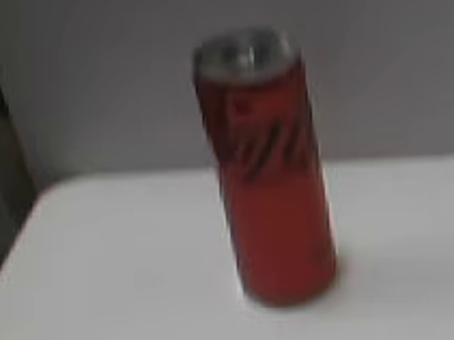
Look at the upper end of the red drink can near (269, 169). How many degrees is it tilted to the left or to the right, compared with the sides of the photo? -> 11 degrees left
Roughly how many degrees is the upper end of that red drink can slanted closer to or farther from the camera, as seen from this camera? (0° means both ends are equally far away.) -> 24 degrees closer
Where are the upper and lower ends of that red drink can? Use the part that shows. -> (241, 30) and (295, 303)
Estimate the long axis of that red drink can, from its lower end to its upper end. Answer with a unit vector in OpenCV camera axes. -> [-0.18, -0.90, -0.40]
